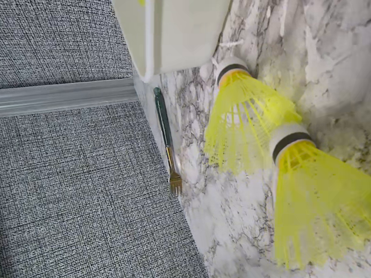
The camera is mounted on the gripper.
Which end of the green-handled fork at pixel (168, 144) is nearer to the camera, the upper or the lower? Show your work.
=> Ends: upper (157, 87); lower (177, 195)
Axis, lower to upper (right, down, forward): (-0.12, -0.96, -0.24)
Result: upper
